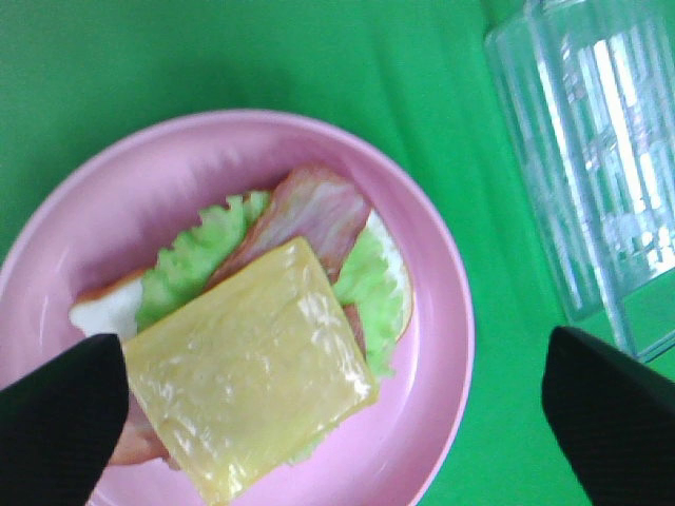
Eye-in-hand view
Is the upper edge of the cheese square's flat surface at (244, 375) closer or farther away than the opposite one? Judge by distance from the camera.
Closer
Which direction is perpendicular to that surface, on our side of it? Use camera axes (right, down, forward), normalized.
x=0.32, y=0.17, z=-0.93
